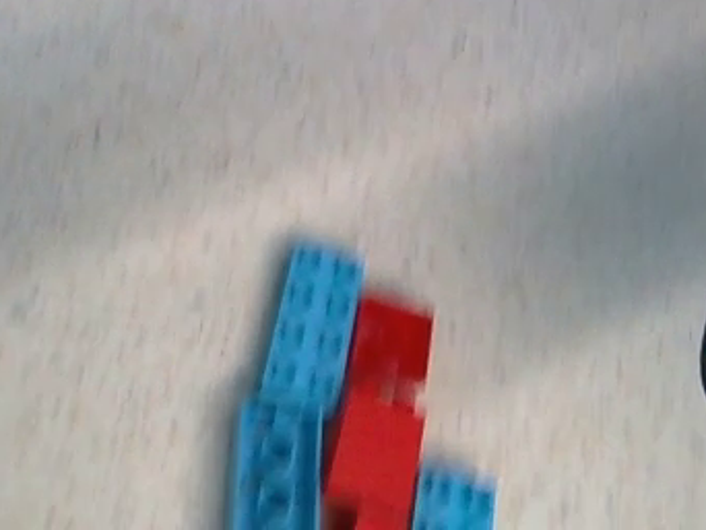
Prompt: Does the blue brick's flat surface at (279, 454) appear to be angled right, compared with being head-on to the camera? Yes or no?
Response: yes

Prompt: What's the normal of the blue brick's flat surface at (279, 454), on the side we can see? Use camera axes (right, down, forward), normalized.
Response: x=0.23, y=-0.29, z=-0.93

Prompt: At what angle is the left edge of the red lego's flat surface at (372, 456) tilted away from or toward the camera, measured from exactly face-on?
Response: toward the camera by 17 degrees

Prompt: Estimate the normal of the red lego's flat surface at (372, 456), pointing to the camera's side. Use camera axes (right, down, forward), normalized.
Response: x=0.28, y=-0.29, z=-0.91

